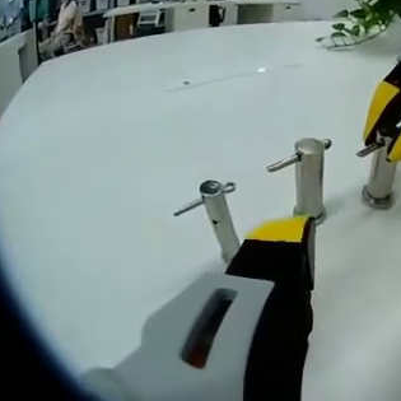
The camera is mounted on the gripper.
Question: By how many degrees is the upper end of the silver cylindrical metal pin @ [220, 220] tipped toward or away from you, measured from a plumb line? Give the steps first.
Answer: Ends: upper [209, 180]; lower [234, 260]
Axis, lower to upper (right, down, forward): [-0.20, -0.72, -0.67]
Up: [-0.22, -0.72, -0.66]
Result: 0 degrees.

